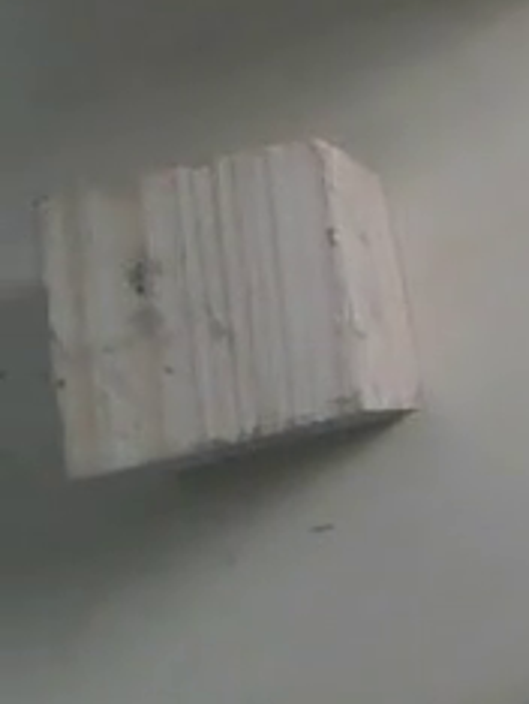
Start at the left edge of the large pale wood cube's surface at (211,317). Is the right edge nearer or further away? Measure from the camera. nearer
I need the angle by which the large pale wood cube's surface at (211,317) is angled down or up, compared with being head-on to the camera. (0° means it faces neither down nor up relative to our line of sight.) up by 6°
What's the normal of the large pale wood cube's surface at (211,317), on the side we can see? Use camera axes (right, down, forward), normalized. (-0.28, -0.08, -0.96)
